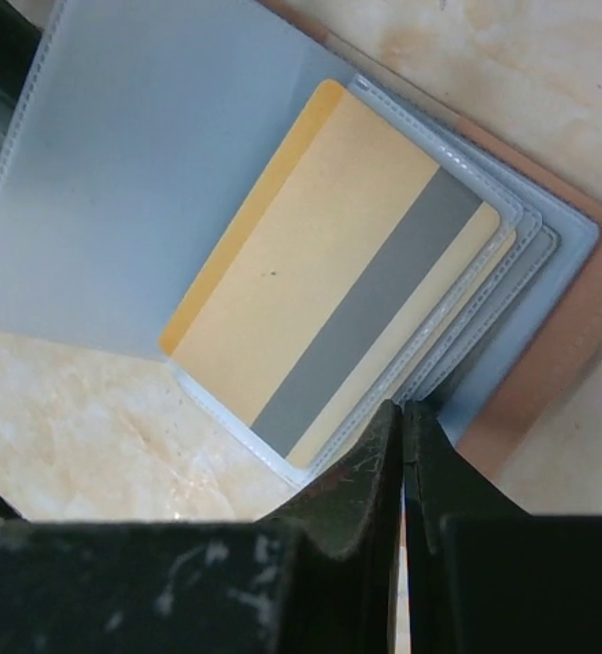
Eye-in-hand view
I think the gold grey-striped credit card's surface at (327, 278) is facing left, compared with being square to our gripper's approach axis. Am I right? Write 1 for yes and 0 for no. 1
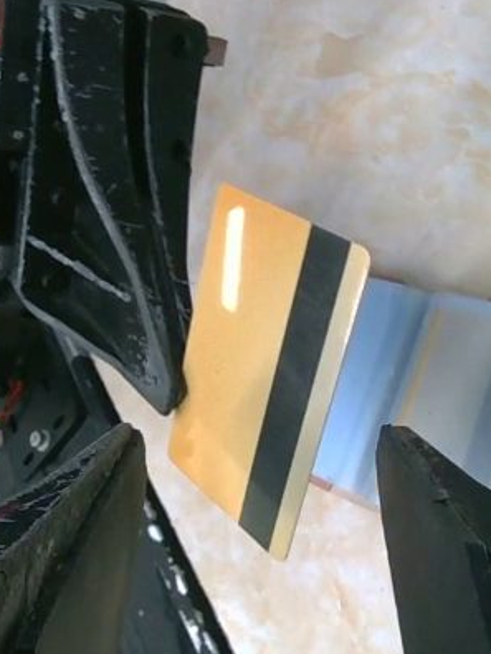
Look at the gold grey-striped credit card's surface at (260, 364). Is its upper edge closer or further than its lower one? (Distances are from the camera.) Closer.
